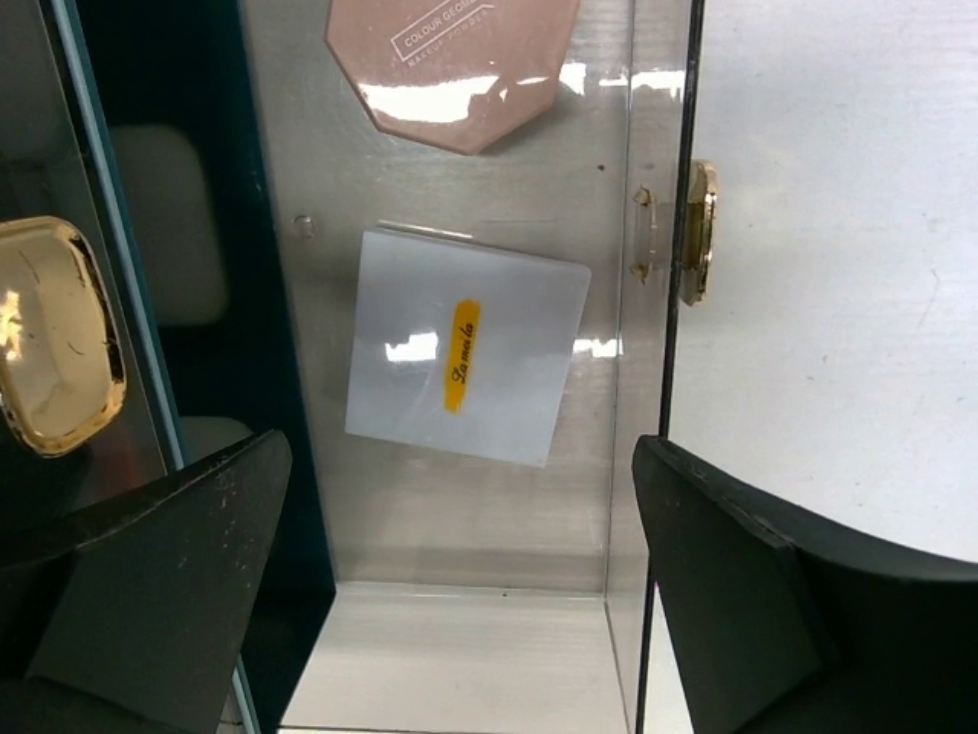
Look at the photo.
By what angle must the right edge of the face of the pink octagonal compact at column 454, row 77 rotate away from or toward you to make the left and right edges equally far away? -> turn it 7 deg away from me
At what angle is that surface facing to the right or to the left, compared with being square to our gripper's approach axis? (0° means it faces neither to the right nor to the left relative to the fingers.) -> 5 deg left
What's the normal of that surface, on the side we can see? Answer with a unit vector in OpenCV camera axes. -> (-0.07, 0.39, -0.92)
